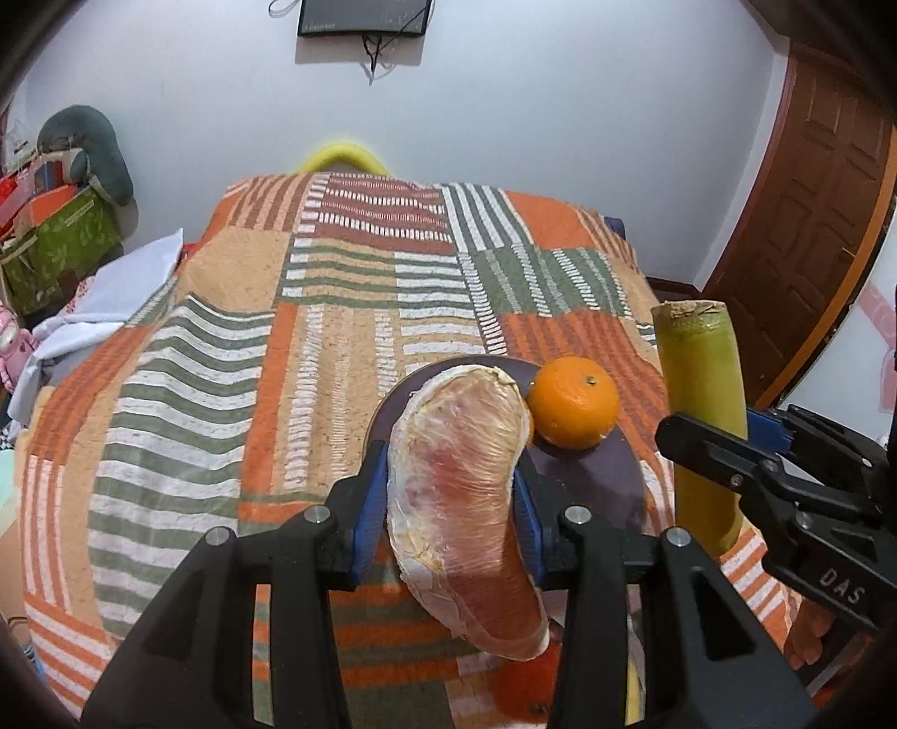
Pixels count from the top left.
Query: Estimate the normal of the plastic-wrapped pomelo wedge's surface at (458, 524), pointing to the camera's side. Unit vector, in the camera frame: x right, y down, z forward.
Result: x=-0.23, y=-0.18, z=-0.96
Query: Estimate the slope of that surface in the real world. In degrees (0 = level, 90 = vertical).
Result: 40°
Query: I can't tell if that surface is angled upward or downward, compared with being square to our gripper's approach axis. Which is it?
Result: Upward
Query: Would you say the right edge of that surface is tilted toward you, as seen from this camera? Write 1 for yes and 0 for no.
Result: 1
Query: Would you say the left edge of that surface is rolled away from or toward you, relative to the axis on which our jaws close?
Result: Away from me
